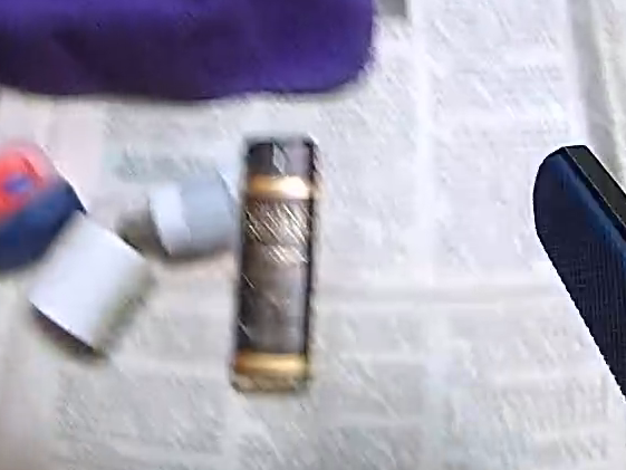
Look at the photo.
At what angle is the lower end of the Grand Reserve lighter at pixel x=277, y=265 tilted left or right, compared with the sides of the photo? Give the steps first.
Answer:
Ends: lower x=267, y=392; upper x=285, y=136
Result: 4 degrees left.
